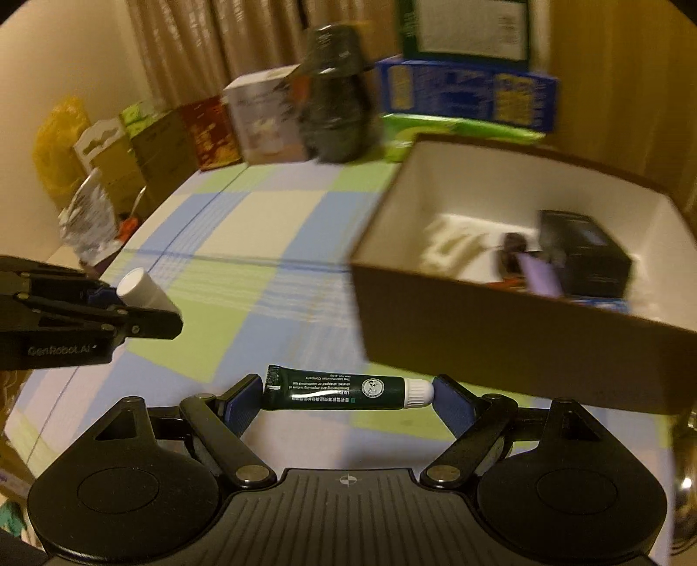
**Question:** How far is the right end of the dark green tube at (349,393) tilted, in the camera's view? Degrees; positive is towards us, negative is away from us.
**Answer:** 2

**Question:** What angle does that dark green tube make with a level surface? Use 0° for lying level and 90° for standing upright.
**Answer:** 6 degrees

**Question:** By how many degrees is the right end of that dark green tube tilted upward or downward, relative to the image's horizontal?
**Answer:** down by 2 degrees

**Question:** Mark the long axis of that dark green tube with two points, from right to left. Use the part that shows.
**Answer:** (435,394) and (262,387)

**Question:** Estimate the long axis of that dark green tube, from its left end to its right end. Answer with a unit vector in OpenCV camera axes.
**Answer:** [1.00, 0.02, -0.05]

